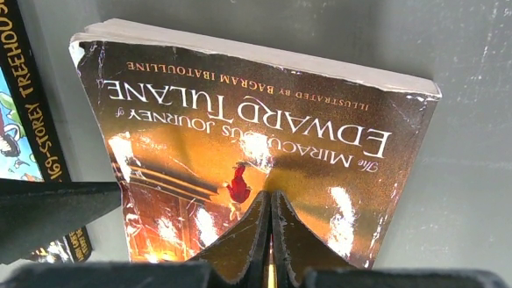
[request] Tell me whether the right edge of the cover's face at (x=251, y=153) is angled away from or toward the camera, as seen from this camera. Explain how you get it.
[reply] Normal (right, down, forward): x=-0.28, y=0.53, z=-0.80
Result: toward the camera
